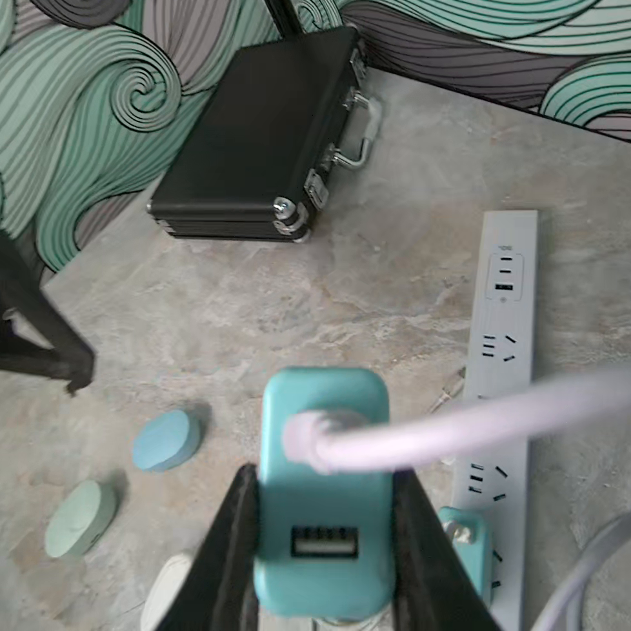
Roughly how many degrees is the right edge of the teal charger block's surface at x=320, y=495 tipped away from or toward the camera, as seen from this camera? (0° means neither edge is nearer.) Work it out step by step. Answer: Normal (right, down, forward): [-0.07, 0.04, -1.00]
Result: toward the camera by 4 degrees
